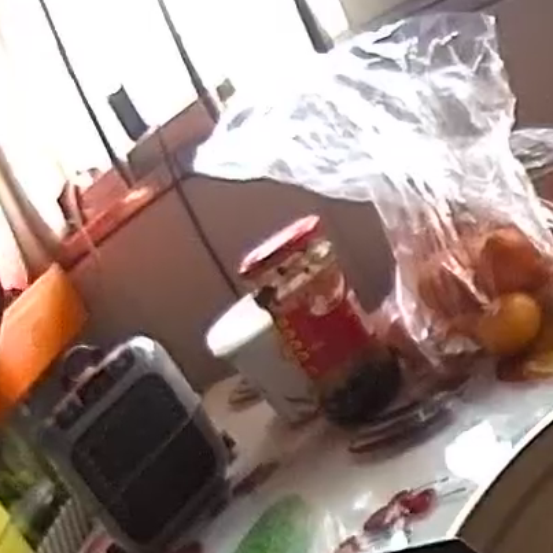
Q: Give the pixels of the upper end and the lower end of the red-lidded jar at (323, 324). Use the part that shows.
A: (276, 232) and (375, 414)
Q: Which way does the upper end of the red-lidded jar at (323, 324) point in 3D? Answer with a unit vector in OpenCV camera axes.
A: (-0.50, -0.84, -0.18)
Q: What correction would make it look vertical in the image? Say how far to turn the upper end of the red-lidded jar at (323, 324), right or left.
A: turn it 29° right
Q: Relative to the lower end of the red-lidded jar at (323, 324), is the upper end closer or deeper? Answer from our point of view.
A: closer
